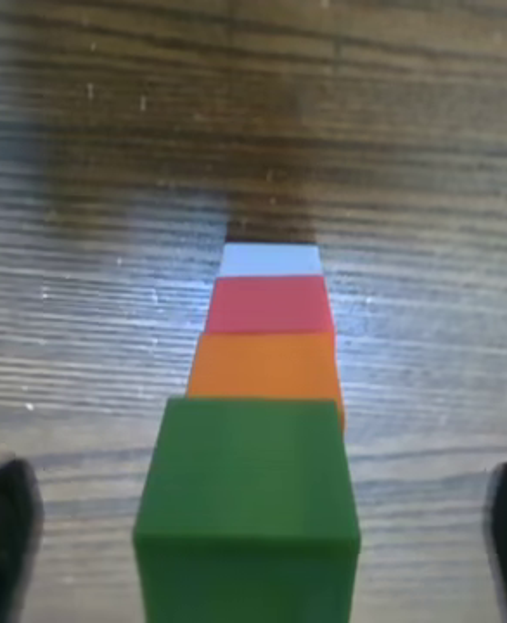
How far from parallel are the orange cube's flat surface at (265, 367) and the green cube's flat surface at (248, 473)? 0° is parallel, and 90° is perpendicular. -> 2°.
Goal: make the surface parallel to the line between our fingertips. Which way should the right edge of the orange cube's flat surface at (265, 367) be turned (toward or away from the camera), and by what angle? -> 0°.
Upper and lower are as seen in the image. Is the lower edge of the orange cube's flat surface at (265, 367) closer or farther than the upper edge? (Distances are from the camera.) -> Closer.
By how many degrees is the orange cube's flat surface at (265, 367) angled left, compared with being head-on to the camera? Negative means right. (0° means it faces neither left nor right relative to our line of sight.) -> -1
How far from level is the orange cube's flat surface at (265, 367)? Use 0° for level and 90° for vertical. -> 88°.
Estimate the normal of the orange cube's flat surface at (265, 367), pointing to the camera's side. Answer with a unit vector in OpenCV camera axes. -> [0.00, -0.87, -0.49]
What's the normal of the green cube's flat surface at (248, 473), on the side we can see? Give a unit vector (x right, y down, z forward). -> [-0.01, -0.89, -0.46]
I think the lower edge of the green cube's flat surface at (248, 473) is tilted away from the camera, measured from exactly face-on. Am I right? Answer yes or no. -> No.
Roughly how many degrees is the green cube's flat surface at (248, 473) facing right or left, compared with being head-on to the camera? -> 2° left.
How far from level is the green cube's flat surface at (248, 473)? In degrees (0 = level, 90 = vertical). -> 90°.
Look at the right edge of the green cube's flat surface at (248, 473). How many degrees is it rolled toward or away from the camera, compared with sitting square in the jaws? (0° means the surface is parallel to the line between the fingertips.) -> 1° toward the camera.
